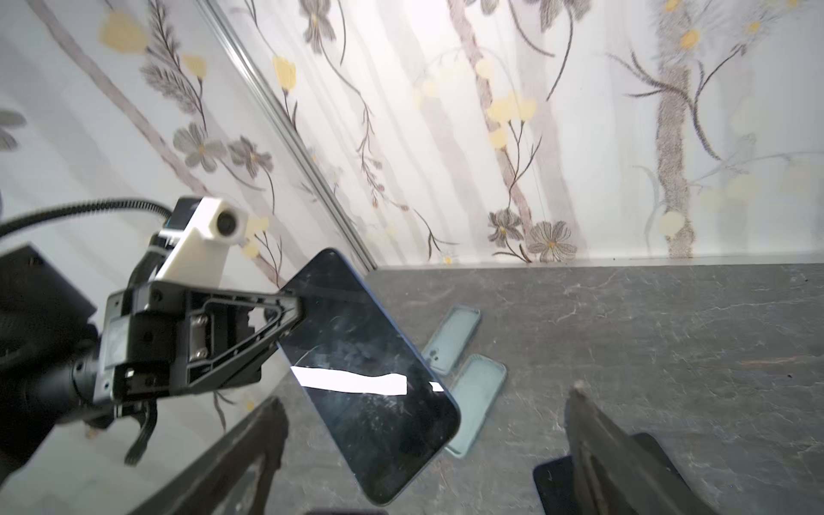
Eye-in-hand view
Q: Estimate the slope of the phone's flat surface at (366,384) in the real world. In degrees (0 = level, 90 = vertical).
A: 41°
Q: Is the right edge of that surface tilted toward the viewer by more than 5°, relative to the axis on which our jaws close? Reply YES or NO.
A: YES
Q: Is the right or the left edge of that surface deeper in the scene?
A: left
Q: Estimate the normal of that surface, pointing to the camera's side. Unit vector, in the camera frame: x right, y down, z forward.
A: [-0.27, -0.27, -0.92]
